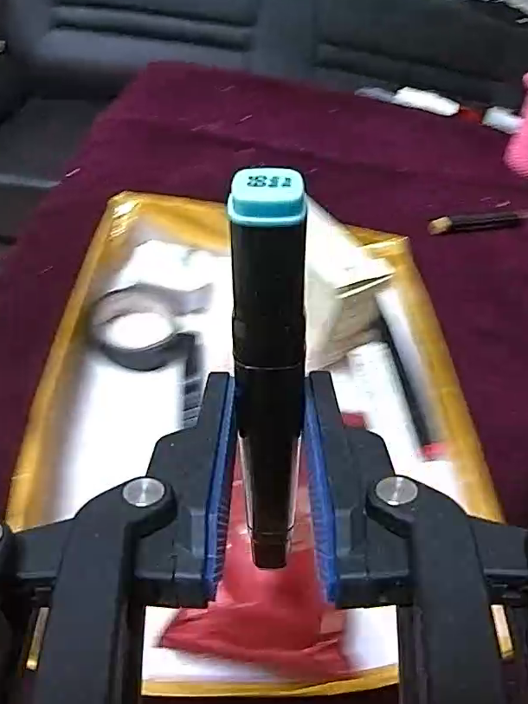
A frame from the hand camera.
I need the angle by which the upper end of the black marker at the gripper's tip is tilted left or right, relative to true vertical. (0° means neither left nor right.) 15° left.
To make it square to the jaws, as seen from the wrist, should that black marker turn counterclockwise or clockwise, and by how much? Turn it 1° clockwise.
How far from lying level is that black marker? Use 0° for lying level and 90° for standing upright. 72°.
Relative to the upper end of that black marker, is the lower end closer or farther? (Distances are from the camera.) Farther.
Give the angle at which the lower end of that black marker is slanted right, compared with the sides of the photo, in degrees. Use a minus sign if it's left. 0
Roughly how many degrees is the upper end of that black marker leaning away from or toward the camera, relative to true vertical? 9° away.
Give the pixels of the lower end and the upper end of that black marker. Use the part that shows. 271,571 and 269,167
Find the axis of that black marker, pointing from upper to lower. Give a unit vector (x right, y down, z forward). x=0.01, y=0.82, z=0.57
